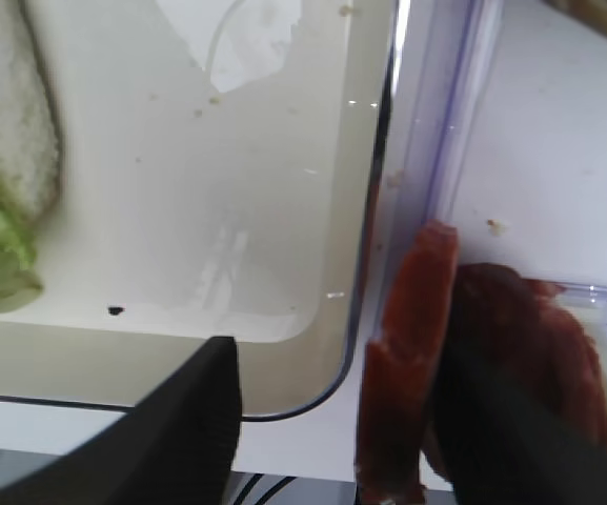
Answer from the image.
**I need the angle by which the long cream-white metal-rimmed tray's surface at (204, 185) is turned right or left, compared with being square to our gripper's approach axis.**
1° left

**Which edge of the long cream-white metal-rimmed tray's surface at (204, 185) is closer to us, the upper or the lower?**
Upper

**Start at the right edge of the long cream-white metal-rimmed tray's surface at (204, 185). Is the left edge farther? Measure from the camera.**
Yep

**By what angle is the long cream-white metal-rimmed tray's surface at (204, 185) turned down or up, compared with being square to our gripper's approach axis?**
7° down

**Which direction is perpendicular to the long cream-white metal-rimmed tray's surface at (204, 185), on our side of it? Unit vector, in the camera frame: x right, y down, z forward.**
x=-0.08, y=0.51, z=-0.86

